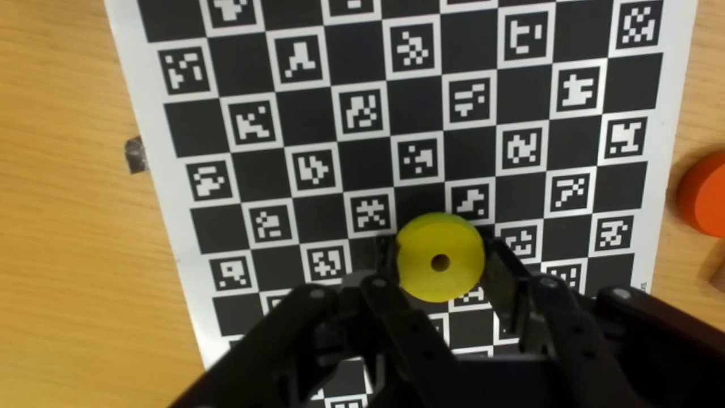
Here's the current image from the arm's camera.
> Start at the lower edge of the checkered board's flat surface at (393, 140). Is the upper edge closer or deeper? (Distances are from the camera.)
closer
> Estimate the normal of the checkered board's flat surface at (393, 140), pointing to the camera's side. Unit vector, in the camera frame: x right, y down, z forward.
(0.04, 0.32, -0.95)
